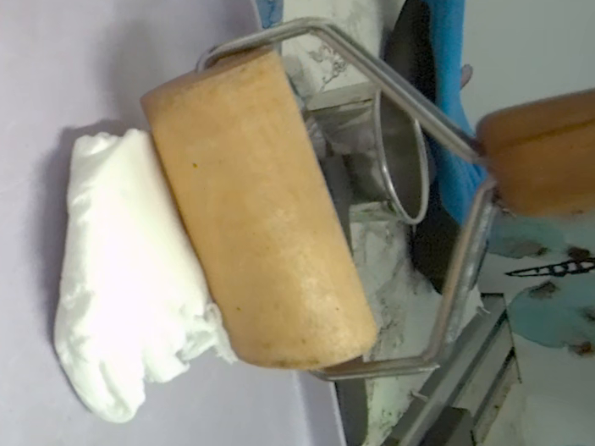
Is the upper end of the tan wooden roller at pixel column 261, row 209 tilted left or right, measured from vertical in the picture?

Left.

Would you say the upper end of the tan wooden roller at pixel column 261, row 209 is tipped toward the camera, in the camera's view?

Yes.

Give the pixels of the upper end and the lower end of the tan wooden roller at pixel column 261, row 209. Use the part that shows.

column 209, row 66 and column 318, row 367

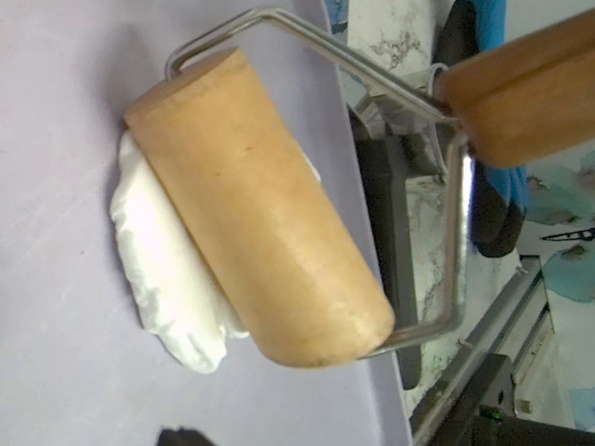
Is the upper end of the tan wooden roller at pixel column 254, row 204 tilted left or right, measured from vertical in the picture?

Left.

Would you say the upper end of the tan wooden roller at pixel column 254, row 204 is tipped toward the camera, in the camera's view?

Yes.

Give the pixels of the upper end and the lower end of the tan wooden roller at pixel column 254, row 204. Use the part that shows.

column 183, row 69 and column 338, row 364

